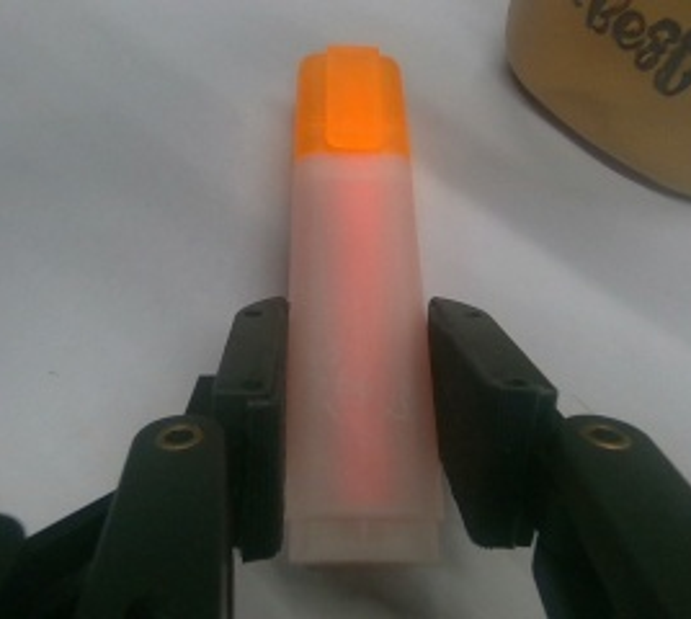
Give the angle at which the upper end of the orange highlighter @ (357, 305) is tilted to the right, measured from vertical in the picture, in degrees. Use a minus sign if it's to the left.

-2

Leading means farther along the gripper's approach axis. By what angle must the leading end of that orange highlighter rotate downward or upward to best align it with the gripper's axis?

Turn it down by 44°

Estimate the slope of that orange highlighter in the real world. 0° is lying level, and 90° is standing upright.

2°

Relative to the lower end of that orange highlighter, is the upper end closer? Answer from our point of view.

No

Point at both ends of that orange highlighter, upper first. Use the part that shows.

(347, 46) and (367, 564)

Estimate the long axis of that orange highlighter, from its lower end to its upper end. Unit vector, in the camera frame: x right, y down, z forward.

x=-0.02, y=-0.89, z=0.46

